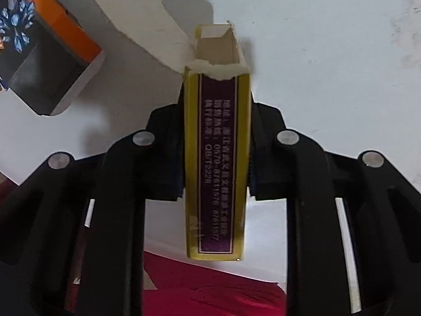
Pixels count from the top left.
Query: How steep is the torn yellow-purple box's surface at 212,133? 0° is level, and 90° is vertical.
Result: 9 deg
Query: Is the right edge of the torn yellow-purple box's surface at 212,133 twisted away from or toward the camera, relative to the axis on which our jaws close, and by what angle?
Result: 1 deg toward
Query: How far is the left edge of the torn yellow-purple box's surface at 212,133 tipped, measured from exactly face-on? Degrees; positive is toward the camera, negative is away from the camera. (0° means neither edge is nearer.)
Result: -1
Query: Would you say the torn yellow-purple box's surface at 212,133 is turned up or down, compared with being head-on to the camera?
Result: down
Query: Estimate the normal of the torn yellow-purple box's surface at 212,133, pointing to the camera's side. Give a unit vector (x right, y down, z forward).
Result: [-0.03, 0.33, -0.94]
